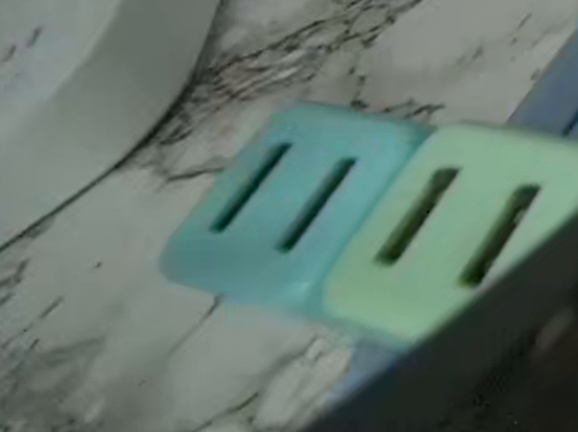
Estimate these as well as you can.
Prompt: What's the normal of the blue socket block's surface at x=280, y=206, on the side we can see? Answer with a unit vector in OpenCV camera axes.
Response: x=-0.76, y=-0.38, z=-0.53

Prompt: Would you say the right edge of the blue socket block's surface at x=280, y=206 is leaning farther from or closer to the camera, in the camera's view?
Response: closer

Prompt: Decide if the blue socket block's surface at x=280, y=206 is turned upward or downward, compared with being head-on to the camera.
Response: up

